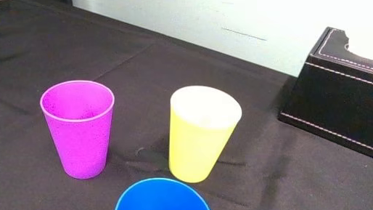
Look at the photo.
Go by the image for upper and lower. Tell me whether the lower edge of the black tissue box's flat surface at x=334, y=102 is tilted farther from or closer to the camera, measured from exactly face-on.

farther

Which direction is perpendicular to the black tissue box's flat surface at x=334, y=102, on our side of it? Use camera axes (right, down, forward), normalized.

(-0.48, 0.44, -0.76)

